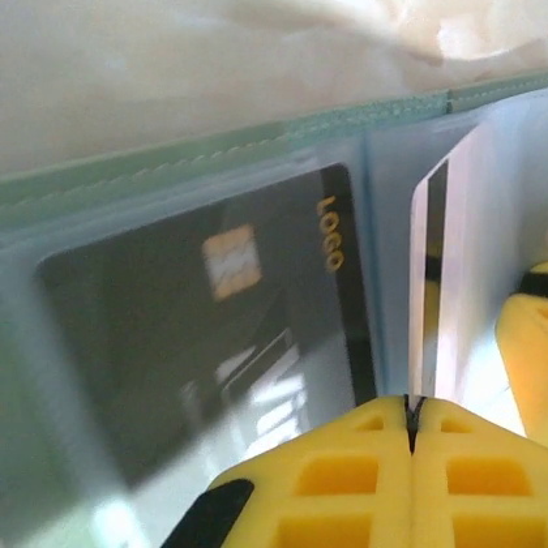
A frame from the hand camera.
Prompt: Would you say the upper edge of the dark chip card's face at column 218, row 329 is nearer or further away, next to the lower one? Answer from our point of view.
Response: nearer

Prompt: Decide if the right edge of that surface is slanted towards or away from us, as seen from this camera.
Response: away

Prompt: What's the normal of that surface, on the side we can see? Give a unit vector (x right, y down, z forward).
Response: x=0.50, y=0.29, z=-0.82

